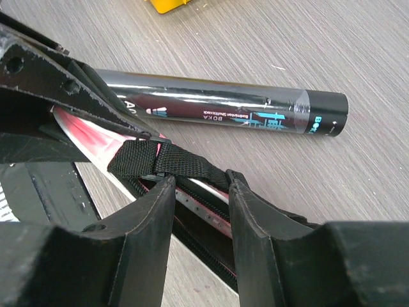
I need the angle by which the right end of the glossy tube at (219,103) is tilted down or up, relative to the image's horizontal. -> 6° down
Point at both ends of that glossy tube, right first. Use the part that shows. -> (347,118) and (96,90)
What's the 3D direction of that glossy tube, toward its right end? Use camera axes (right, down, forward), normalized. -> x=0.99, y=0.11, z=-0.02
